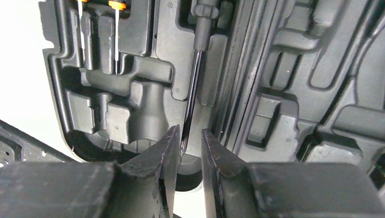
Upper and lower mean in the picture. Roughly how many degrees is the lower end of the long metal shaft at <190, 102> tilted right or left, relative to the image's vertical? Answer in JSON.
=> {"direction": "left", "degrees": 10}
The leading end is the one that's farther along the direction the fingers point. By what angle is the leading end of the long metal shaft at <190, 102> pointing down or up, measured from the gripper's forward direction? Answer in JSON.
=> {"direction": "up", "degrees": 60}
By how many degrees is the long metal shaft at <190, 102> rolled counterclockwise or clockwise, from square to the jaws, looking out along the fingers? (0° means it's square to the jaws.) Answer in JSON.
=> {"direction": "clockwise", "degrees": 10}
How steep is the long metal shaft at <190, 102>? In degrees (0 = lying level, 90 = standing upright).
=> 5°.
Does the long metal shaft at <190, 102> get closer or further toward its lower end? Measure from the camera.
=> Further.
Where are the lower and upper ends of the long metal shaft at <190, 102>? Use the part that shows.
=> <182, 153> and <199, 50>
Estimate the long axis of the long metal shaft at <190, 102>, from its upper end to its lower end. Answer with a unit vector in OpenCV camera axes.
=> [-0.16, 0.92, 0.35]
